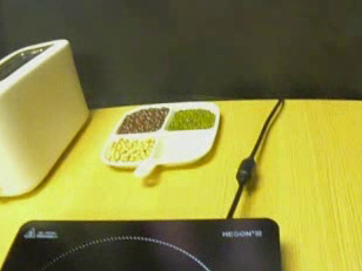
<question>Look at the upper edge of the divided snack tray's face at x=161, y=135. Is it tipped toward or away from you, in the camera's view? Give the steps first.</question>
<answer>Normal (right, down, forward): x=-0.17, y=-0.81, z=-0.56
Result: Away from me</answer>
